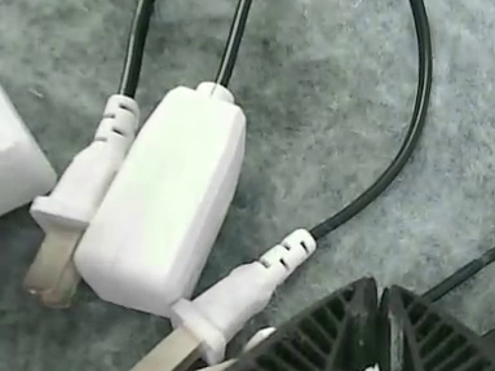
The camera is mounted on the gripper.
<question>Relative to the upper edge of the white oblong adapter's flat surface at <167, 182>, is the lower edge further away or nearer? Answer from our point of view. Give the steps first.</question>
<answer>Normal (right, down, forward): x=-0.04, y=-0.36, z=-0.93
Result: nearer</answer>
